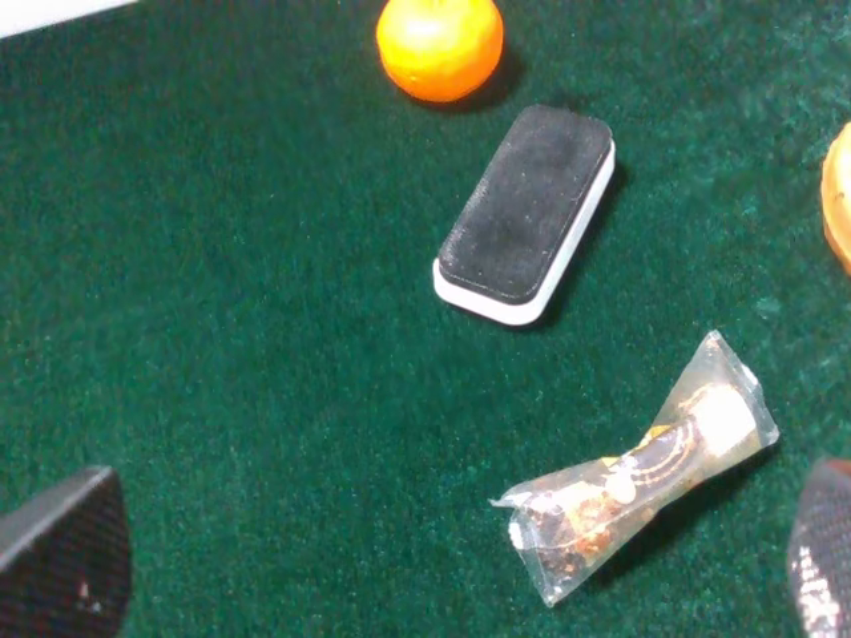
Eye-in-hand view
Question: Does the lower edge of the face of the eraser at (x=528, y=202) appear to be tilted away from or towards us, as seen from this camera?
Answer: towards

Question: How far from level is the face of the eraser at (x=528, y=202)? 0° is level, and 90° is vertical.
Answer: 2°

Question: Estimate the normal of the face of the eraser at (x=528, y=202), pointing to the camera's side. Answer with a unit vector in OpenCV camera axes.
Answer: (-0.08, -0.50, -0.86)

